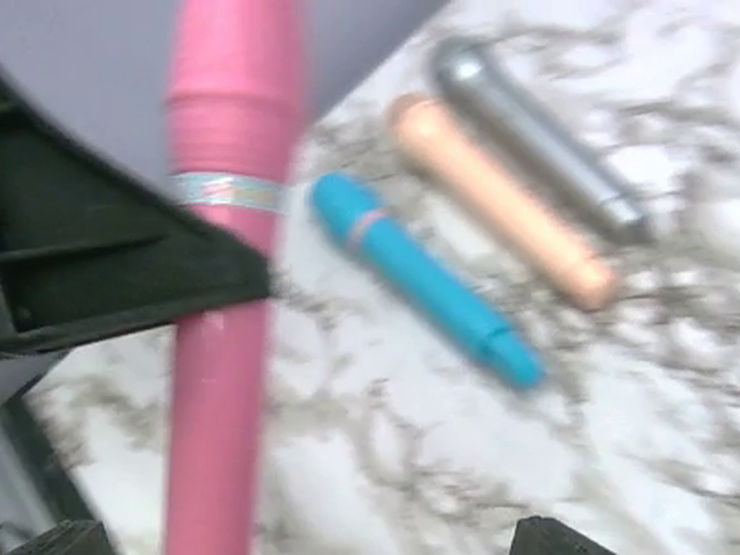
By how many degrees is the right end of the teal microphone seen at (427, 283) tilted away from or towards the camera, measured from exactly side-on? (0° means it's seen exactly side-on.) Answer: 34° towards
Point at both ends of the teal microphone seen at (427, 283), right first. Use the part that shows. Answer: (536, 383) and (315, 182)
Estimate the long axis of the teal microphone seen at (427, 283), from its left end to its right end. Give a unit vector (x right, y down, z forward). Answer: (0.59, 0.55, -0.59)
